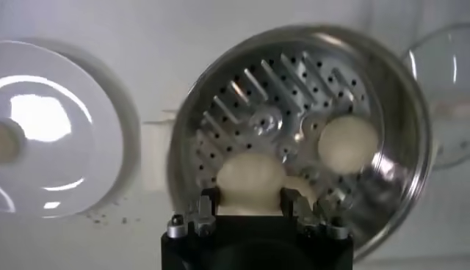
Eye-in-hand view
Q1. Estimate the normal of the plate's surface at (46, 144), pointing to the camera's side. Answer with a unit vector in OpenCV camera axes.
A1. x=0.05, y=0.26, z=-0.96

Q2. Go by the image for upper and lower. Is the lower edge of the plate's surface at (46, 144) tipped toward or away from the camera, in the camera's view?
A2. away

